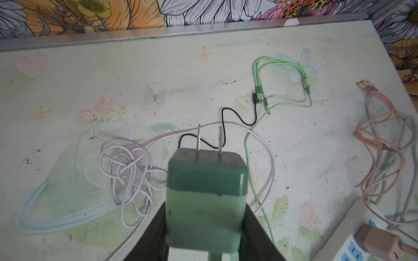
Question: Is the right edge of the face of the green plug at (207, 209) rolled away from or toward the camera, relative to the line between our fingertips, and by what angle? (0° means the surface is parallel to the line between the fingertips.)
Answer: 0°

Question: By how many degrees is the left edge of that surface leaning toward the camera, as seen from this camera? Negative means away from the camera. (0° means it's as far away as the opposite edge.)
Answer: 2

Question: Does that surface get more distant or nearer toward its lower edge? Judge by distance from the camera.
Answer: More distant

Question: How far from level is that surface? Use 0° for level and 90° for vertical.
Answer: 22°

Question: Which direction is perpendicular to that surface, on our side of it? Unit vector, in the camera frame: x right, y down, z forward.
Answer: (0.04, 0.15, -0.99)

